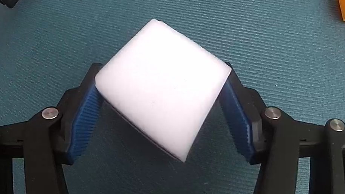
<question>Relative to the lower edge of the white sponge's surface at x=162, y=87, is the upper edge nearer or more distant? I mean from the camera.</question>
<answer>More distant</answer>
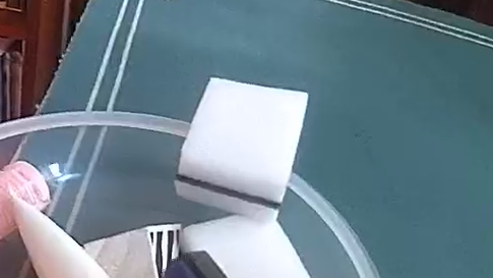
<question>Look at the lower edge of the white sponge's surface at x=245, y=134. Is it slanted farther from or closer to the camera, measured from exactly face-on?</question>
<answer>Closer to the camera</answer>
